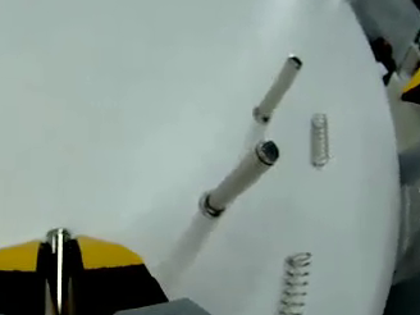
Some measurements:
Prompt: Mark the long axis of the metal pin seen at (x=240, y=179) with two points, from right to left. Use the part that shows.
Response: (x=273, y=143) and (x=204, y=212)

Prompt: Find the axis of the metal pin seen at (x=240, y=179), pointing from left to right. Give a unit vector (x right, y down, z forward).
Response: [0.41, -0.52, -0.75]

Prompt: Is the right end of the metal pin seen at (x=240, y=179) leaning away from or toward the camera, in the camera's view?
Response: toward the camera

